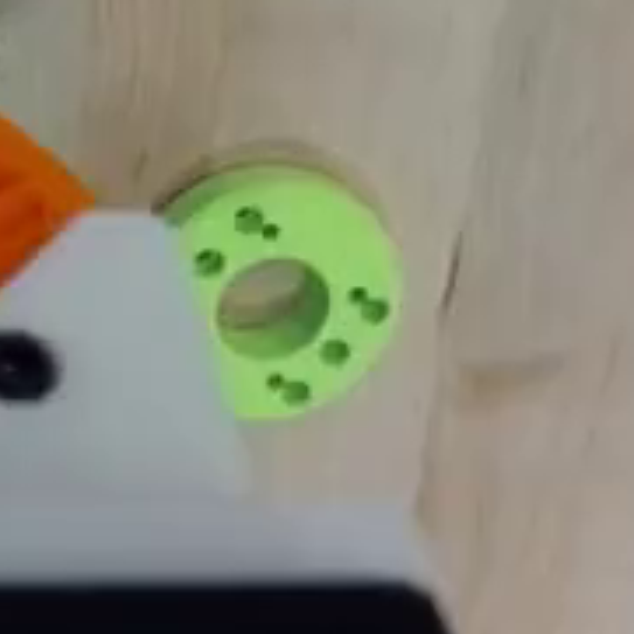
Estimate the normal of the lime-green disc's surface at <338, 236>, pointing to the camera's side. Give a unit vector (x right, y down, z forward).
[0.39, 0.46, -0.79]
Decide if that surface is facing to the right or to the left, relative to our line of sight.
to the right
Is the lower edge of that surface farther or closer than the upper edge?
farther
